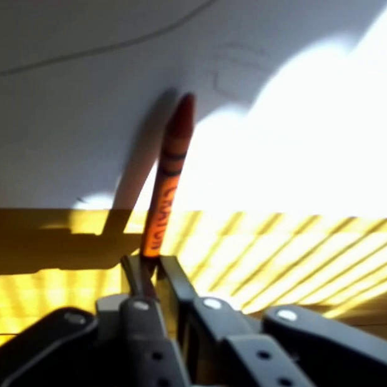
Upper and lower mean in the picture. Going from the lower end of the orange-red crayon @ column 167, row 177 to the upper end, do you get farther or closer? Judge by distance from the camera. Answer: Closer.
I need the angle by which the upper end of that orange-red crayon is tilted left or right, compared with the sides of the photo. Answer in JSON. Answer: {"direction": "right", "degrees": 14}
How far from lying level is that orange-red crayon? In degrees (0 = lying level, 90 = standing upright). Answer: 11 degrees.
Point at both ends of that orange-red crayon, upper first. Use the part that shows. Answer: column 188, row 93 and column 147, row 257
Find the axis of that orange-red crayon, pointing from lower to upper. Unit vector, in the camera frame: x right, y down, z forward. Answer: x=0.20, y=-0.66, z=-0.72
